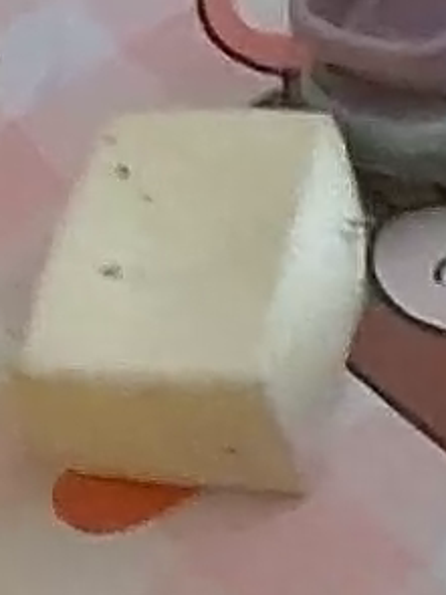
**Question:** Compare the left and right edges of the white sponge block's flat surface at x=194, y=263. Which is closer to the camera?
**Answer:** Right

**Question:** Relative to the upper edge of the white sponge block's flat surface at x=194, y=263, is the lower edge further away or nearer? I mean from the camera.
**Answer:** Nearer

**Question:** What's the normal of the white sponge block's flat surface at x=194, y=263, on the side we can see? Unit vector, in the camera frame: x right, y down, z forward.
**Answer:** (-0.24, -0.59, -0.77)

